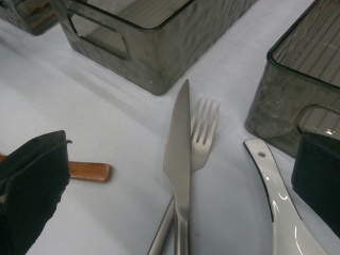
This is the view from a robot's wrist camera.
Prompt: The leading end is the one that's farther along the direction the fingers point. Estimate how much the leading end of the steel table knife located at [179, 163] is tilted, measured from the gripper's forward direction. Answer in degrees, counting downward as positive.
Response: -42

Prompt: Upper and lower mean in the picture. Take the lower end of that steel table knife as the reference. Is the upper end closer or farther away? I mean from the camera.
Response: Farther away.

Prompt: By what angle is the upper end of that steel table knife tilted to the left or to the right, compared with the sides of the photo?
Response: 1 degree left.

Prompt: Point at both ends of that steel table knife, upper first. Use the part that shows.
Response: [179, 80] and [180, 254]

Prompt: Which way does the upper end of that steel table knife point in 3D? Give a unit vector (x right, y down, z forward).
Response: [0.01, -0.86, 0.50]

